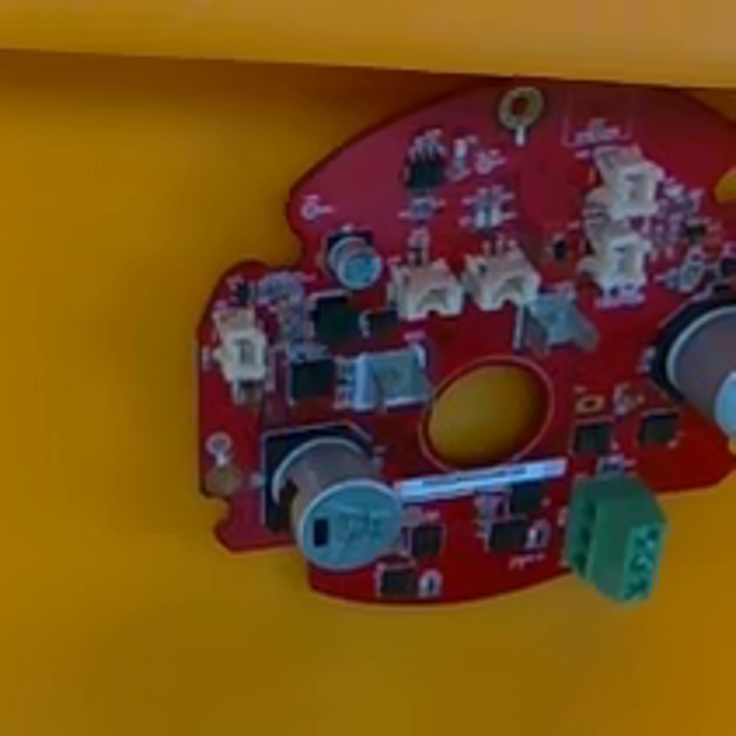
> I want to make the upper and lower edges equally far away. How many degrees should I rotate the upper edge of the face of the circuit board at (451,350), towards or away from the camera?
turn it 29 degrees away from the camera
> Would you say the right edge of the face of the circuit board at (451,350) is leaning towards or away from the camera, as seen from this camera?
away
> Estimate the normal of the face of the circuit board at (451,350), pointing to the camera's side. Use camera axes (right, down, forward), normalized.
x=0.34, y=0.45, z=-0.82
